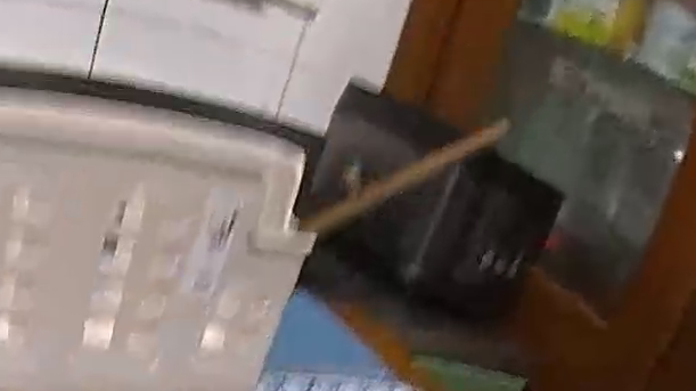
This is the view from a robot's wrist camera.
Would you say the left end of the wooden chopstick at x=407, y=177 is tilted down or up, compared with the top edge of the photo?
down

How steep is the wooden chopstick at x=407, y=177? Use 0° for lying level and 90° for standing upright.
53 degrees

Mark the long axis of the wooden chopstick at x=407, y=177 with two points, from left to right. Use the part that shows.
x=303, y=235 and x=511, y=125

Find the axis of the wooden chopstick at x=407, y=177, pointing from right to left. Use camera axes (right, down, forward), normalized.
[-0.85, 0.52, 0.00]

